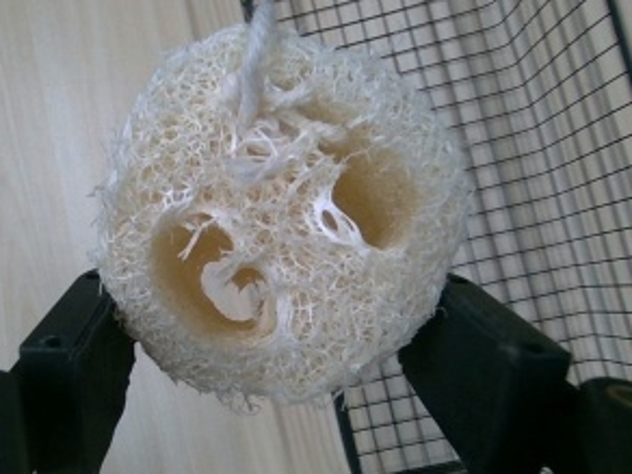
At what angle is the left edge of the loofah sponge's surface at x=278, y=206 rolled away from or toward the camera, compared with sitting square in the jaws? Away by 2 degrees
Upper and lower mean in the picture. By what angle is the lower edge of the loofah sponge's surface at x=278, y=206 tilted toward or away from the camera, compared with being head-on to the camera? Toward by 4 degrees
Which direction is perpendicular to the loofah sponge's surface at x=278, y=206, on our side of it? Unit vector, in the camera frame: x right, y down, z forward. (0.17, -0.01, -0.99)
